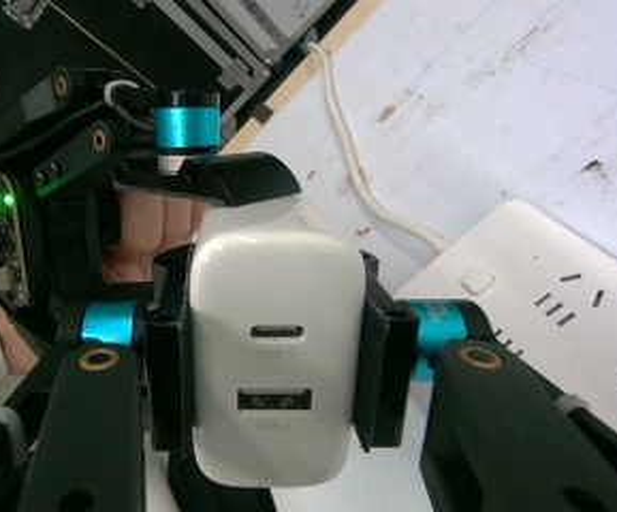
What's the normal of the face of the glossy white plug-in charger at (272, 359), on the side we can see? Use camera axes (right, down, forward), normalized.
[0.17, 0.25, -0.95]
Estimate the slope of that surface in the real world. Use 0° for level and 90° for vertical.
66°.
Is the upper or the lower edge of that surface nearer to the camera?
The upper edge.
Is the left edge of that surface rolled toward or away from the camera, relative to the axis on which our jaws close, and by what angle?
Away from the camera by 2°.
